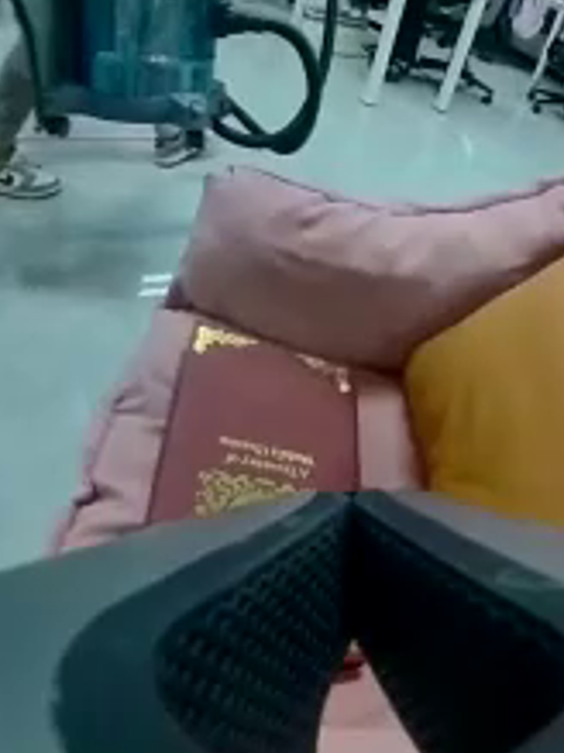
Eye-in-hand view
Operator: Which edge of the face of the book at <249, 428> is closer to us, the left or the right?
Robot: Left
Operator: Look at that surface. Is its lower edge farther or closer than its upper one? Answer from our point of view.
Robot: Closer
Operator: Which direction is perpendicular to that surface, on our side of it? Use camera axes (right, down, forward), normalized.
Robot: x=0.32, y=-0.46, z=-0.83
